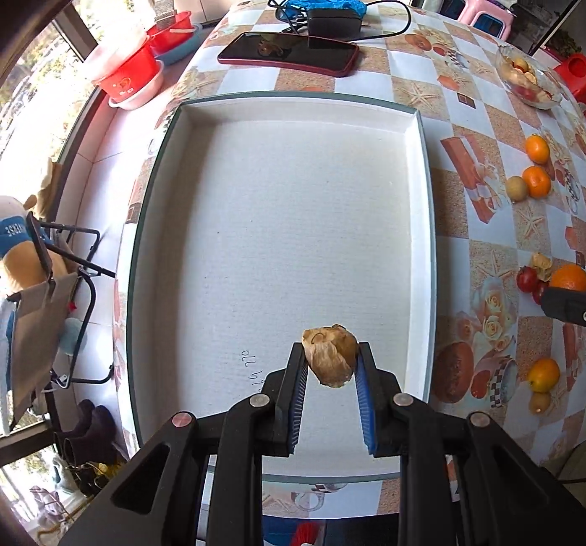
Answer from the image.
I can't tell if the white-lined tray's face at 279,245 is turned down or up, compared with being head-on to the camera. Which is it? Up.
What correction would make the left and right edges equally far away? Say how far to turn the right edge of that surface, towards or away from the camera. Turn it away from the camera by 7 deg.
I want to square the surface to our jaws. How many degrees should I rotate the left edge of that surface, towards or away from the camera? Turn it away from the camera by 4 deg.
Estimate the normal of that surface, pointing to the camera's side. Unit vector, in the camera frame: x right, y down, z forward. x=-0.06, y=-0.15, z=-0.99
